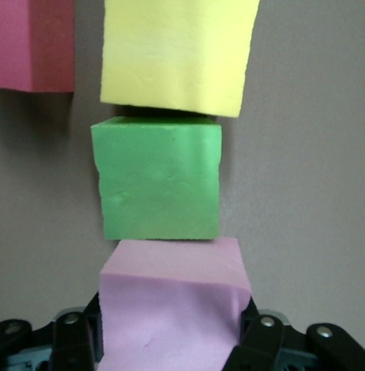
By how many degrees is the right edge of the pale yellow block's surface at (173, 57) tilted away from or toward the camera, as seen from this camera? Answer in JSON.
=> {"direction": "away", "degrees": 1}
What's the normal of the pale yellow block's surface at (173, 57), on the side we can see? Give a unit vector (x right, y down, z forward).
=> x=0.04, y=0.31, z=-0.95
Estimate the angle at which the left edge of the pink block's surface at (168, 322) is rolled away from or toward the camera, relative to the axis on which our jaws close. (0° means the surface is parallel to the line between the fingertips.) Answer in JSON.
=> {"direction": "toward", "degrees": 1}
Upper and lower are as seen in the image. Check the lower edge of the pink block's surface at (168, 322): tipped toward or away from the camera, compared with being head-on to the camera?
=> Away.
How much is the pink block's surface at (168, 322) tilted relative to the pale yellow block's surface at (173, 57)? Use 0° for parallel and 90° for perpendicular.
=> 11°.
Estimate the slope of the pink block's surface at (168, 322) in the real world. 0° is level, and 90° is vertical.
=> 11°.
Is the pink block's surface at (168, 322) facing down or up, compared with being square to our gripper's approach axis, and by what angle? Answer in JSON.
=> {"direction": "down", "degrees": 3}
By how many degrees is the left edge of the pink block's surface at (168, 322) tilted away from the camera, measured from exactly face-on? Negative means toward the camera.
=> 4
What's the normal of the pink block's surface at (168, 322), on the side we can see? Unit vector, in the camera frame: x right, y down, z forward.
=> x=-0.02, y=0.13, z=-0.99
